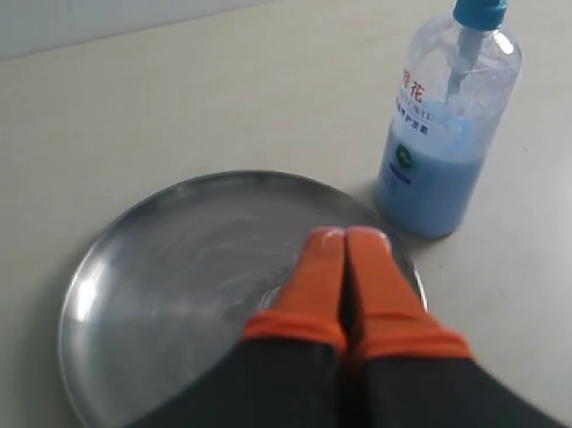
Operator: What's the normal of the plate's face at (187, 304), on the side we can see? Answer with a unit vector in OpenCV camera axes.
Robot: (0.09, -0.65, -0.75)
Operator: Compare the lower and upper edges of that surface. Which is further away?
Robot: upper
